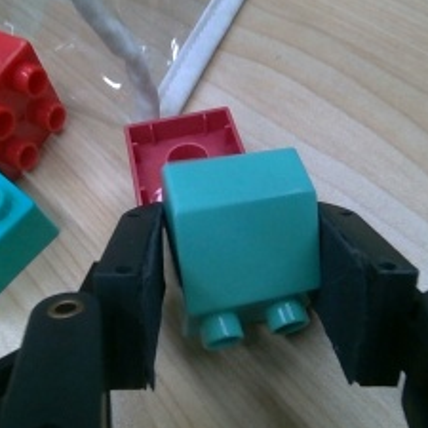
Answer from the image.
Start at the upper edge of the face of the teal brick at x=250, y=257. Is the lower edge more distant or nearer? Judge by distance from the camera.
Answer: more distant
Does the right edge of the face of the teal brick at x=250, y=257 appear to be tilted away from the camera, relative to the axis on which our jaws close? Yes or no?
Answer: yes
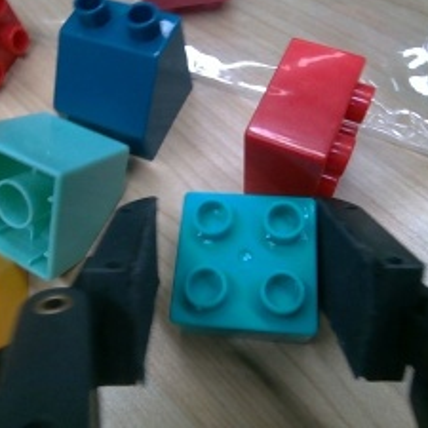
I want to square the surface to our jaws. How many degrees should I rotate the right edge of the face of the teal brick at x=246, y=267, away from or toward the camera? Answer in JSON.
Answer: {"turn": "away", "degrees": 5}
